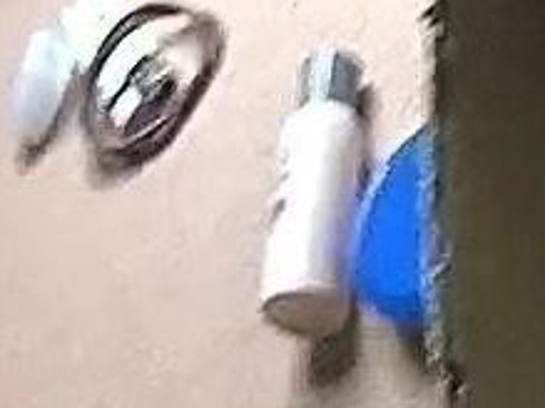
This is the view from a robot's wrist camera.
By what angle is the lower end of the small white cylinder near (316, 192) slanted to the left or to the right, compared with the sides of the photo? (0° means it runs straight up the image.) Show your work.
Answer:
Ends: lower (299, 336); upper (337, 49)
Result: left by 8°
